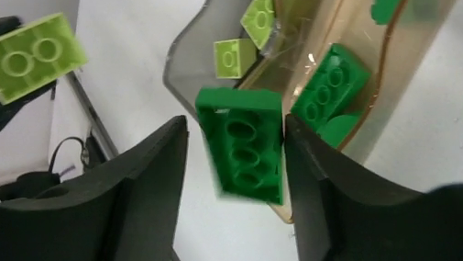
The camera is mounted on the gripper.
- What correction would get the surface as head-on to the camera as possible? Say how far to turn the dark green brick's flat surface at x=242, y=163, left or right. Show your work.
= Normal (right, down, forward): x=-0.06, y=0.69, z=-0.72
Result: turn it 3 deg right
